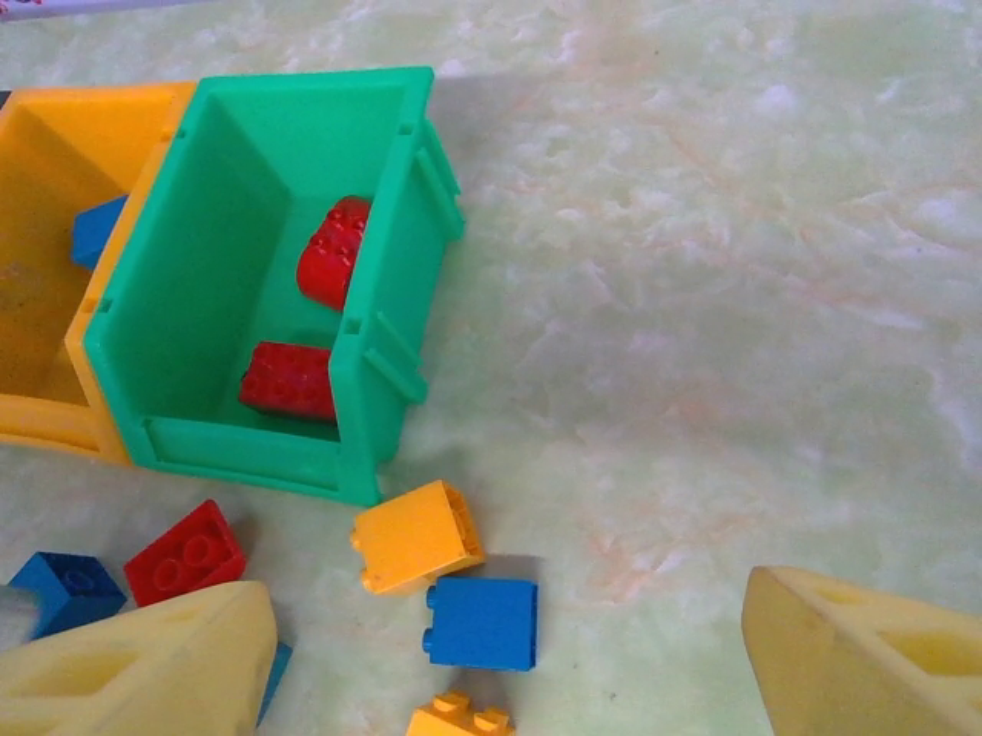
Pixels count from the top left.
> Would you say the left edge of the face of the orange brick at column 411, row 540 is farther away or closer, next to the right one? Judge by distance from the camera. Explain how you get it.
Normal (right, down, forward): (-0.23, -0.35, -0.91)
Result: farther away
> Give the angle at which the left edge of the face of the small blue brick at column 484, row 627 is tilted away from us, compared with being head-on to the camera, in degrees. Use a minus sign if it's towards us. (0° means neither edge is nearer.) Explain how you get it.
Normal (right, down, forward): (-0.23, -0.36, -0.90)
Result: 14
